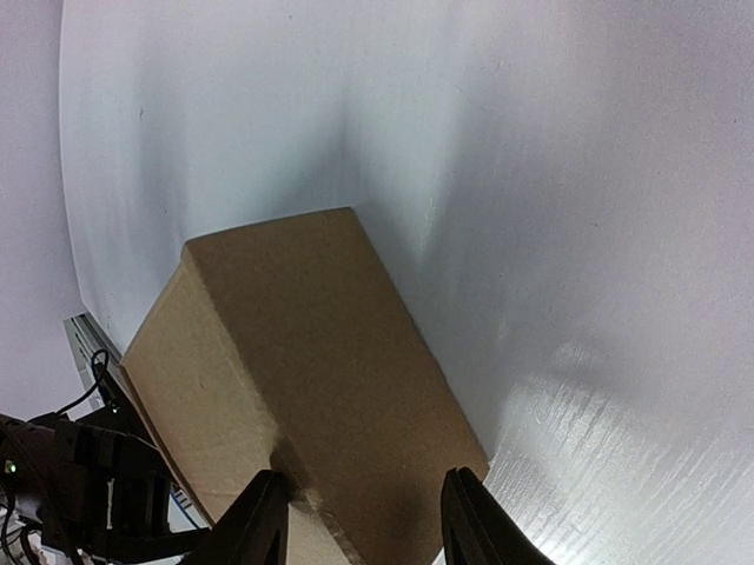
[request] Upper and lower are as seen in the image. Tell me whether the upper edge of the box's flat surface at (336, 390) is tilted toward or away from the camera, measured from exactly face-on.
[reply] Away.
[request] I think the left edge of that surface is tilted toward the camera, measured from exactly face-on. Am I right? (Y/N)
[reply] Y
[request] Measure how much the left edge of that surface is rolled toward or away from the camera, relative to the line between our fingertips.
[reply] 39 degrees toward.
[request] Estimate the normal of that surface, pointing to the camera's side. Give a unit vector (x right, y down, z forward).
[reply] x=0.64, y=-0.40, z=-0.65
